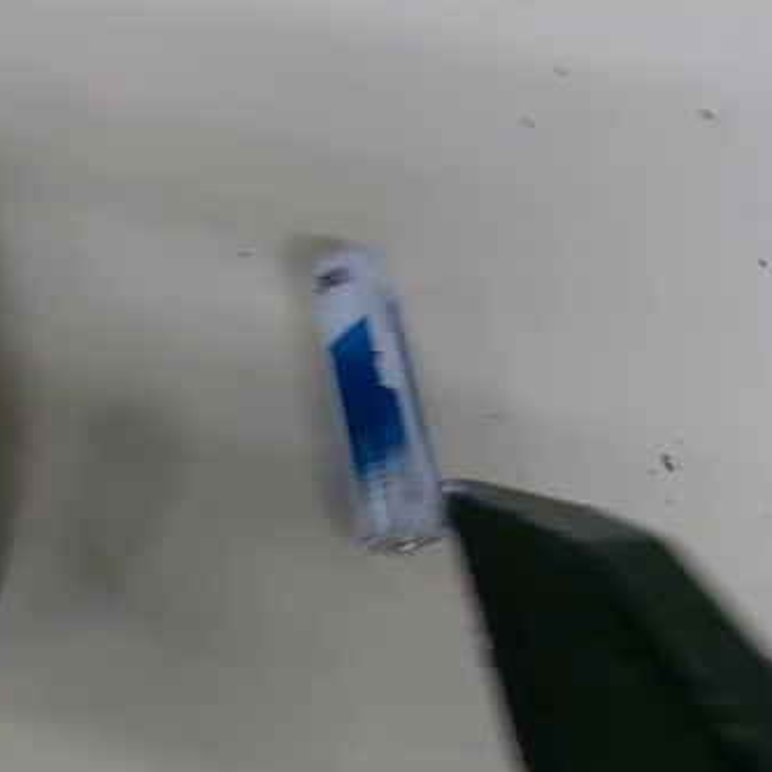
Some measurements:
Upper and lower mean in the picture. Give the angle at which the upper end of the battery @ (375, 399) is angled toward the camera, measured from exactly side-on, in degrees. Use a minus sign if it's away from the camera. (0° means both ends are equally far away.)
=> -26
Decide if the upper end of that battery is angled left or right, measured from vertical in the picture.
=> left
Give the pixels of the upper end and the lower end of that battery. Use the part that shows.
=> (341, 248) and (408, 550)
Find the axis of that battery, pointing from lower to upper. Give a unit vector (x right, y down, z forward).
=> x=-0.20, y=-0.87, z=0.44
